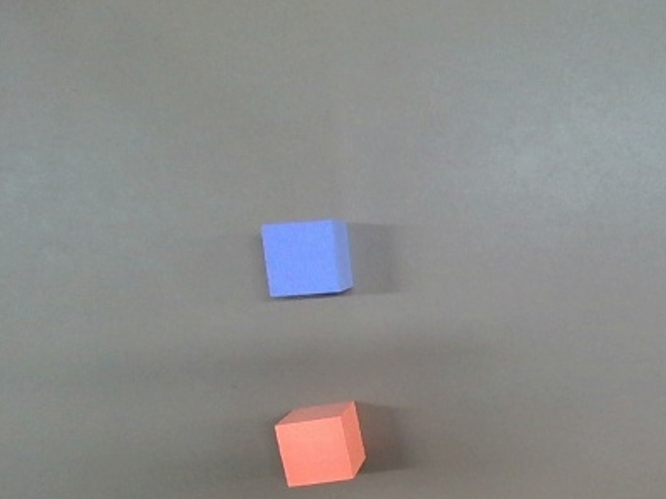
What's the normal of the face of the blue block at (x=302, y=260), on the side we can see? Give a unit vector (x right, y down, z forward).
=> x=-0.21, y=0.08, z=-0.97
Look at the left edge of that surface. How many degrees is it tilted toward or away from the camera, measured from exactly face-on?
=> away by 15 degrees
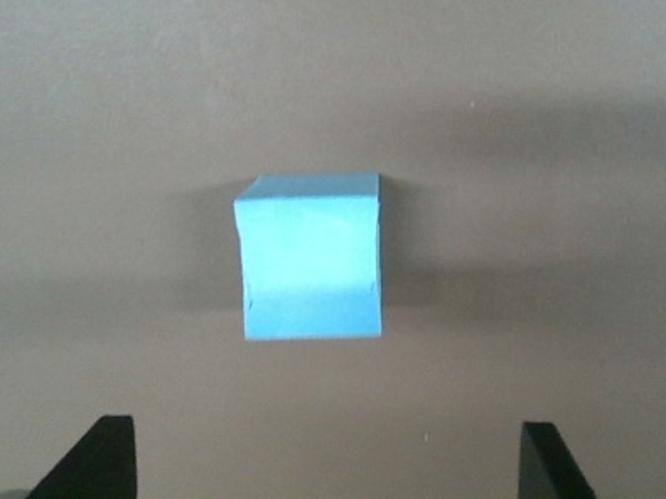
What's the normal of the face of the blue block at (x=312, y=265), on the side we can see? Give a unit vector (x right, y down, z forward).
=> x=-0.03, y=0.19, z=-0.98
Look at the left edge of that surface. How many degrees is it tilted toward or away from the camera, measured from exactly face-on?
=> away by 4 degrees
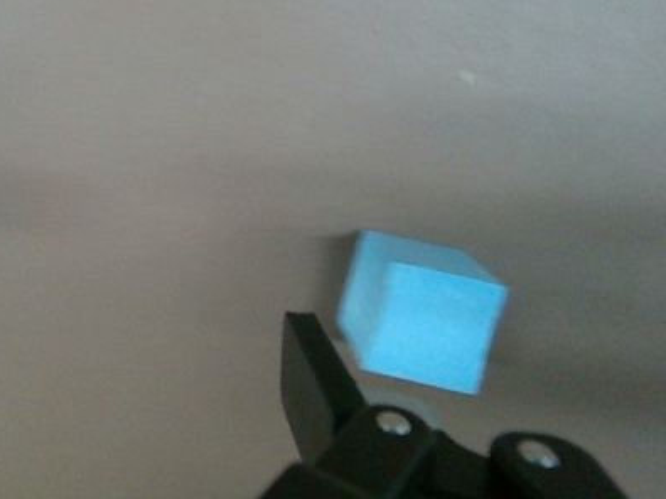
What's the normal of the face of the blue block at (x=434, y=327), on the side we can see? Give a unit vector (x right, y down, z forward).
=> x=0.14, y=0.28, z=-0.95
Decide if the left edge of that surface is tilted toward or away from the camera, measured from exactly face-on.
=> toward
